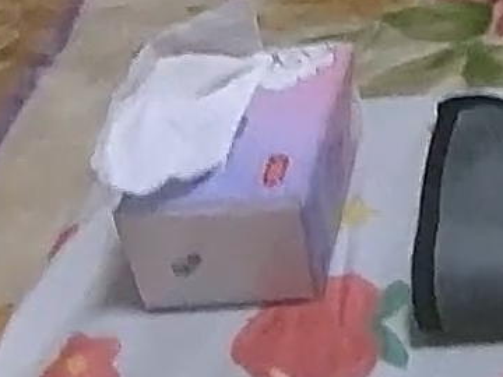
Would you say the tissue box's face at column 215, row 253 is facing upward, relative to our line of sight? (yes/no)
No.

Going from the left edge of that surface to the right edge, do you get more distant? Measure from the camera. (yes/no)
No.

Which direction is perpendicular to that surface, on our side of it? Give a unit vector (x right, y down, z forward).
x=-0.22, y=0.51, z=-0.83

